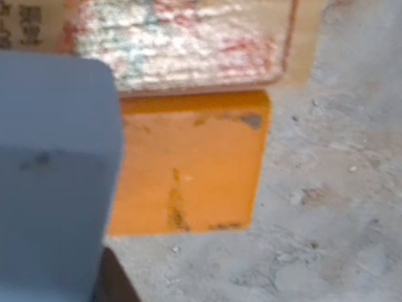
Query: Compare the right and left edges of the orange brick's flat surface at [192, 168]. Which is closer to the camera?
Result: the left edge
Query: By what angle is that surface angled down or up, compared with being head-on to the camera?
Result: 48° down
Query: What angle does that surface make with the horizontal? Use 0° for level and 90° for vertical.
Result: 1°
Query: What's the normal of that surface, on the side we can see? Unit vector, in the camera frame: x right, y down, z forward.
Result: x=0.28, y=0.70, z=-0.65
